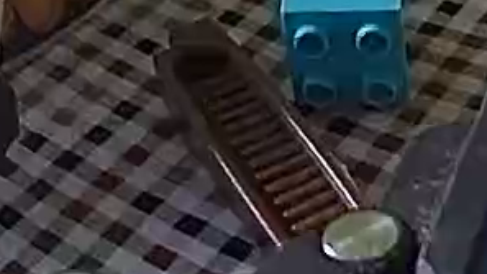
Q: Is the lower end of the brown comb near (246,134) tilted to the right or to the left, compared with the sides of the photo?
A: Right
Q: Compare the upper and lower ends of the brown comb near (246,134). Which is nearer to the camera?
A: Lower
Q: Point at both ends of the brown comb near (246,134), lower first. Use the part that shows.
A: (324,235) and (172,29)
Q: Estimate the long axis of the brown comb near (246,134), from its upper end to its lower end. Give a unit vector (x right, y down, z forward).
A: (0.41, 0.55, -0.73)
